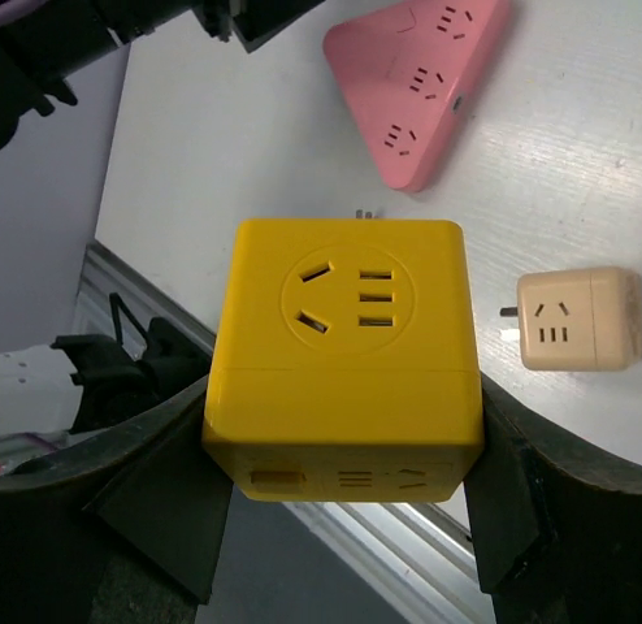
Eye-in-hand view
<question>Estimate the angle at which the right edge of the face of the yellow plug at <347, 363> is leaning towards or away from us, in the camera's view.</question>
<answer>2 degrees towards.</answer>
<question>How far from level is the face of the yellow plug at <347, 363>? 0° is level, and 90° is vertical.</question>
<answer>48 degrees.</answer>
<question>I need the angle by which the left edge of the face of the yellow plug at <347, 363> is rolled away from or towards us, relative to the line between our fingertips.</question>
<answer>1 degree towards.</answer>
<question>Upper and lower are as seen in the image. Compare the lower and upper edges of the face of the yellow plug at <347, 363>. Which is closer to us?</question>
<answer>Lower.</answer>
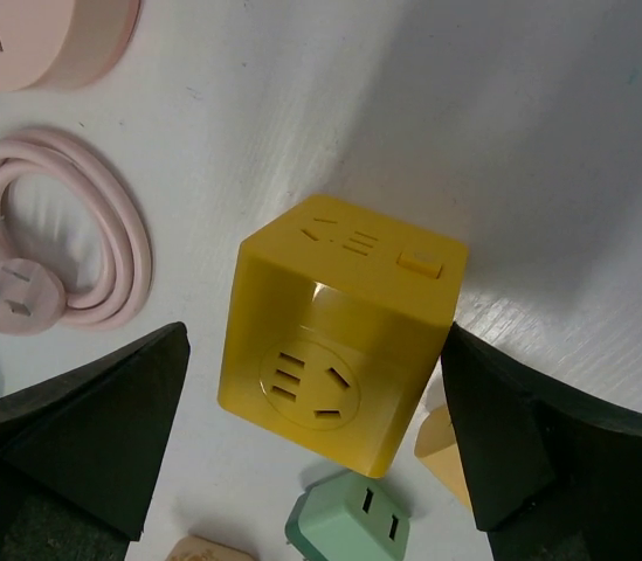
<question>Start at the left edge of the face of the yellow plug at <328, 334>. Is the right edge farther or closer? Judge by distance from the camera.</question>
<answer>Closer.</answer>
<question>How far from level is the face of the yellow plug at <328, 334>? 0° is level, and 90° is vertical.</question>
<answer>1 degree.</answer>
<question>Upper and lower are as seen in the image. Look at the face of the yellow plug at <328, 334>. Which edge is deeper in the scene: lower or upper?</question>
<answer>Lower.</answer>
